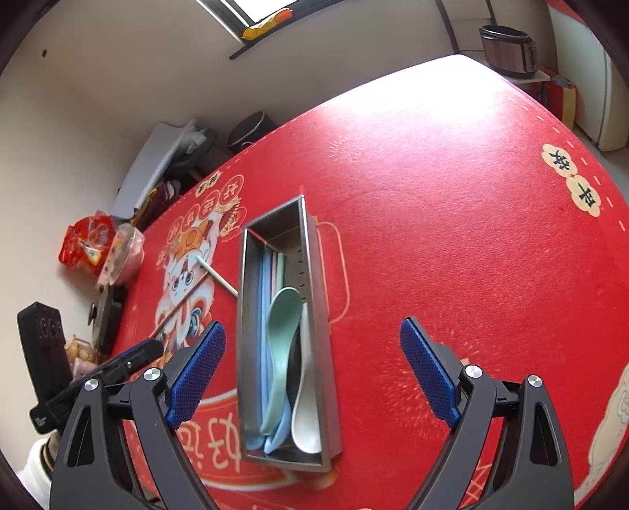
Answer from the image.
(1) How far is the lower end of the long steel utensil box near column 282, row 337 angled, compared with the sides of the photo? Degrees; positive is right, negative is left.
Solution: 3
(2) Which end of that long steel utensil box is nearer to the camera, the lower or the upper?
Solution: the lower end
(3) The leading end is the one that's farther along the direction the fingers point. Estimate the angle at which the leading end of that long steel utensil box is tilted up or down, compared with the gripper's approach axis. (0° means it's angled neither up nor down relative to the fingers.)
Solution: up by 39 deg
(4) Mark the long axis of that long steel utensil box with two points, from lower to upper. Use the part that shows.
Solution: column 294, row 475 and column 277, row 195
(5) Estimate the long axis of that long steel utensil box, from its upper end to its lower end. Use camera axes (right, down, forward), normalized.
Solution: (0.11, 0.79, -0.61)
